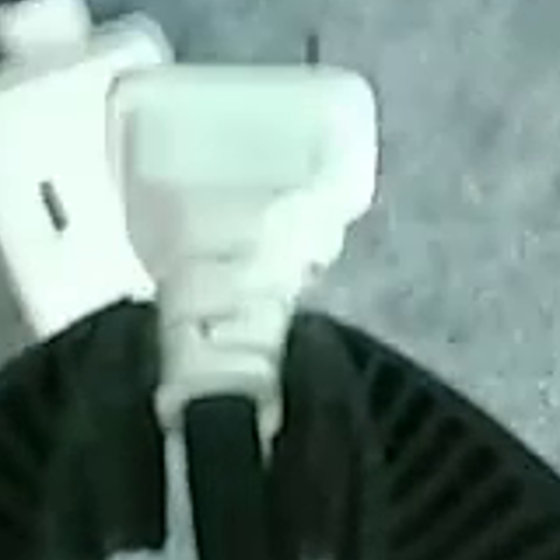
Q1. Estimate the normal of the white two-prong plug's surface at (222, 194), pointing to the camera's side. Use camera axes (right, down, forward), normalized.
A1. x=-0.09, y=-0.47, z=-0.88

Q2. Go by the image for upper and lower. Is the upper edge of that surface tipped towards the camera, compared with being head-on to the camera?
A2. no

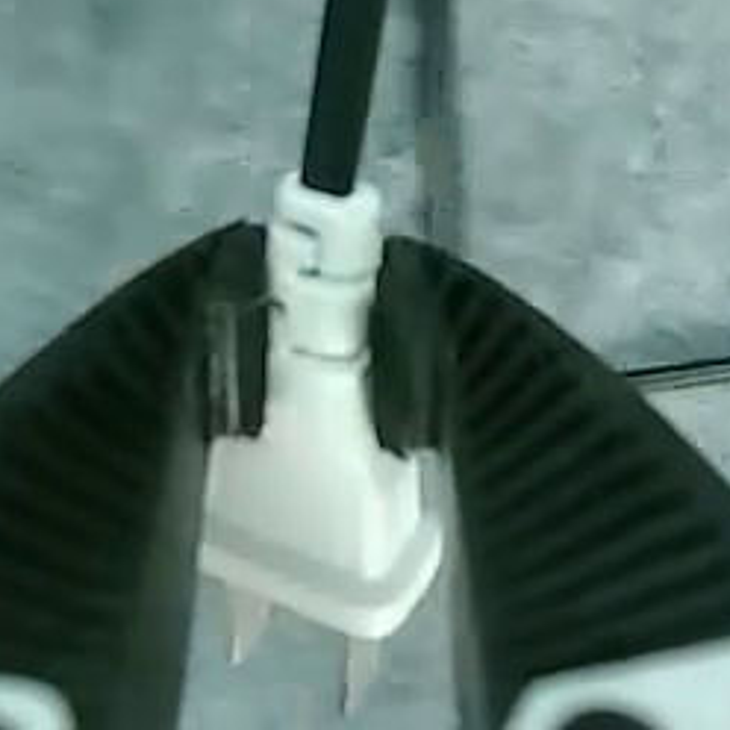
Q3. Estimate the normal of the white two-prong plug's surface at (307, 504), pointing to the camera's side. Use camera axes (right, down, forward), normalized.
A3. x=-0.29, y=0.42, z=-0.86

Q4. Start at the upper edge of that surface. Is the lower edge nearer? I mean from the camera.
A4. no

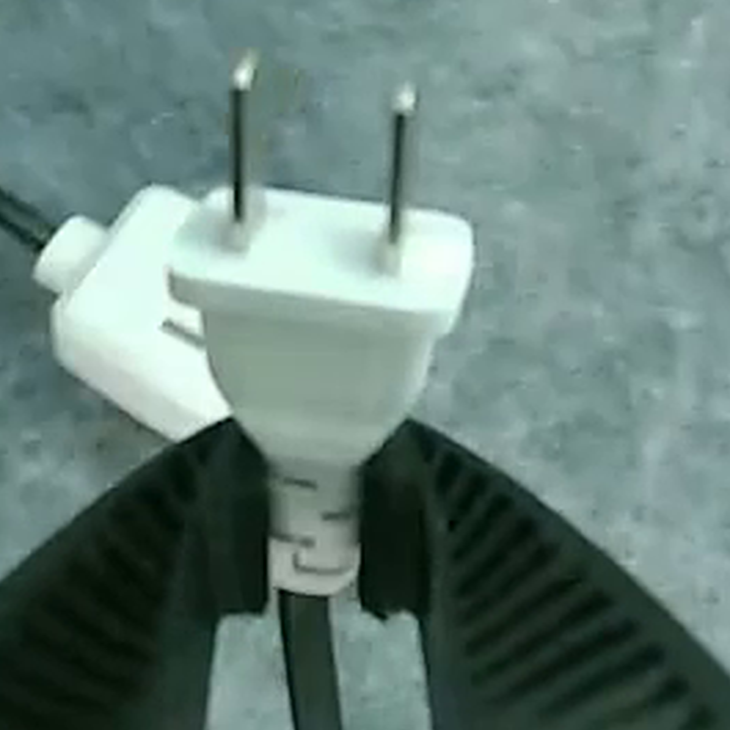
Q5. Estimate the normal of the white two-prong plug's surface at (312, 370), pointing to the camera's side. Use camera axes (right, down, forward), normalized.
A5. x=-0.17, y=0.83, z=-0.54

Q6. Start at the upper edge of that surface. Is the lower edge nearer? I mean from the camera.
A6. no

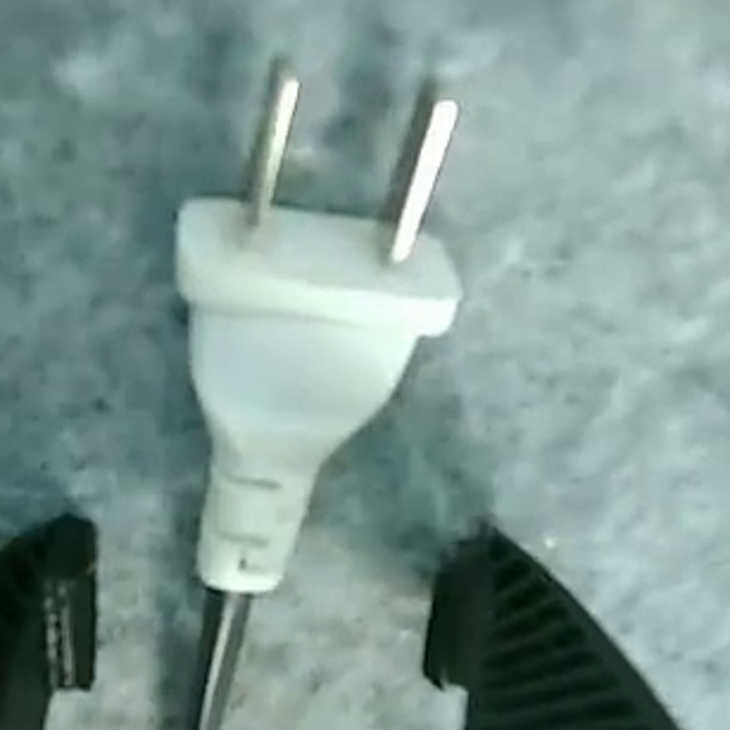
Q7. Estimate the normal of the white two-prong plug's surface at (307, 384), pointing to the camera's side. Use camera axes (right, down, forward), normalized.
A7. x=0.16, y=0.54, z=-0.82

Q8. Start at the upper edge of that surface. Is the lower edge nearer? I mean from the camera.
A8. no

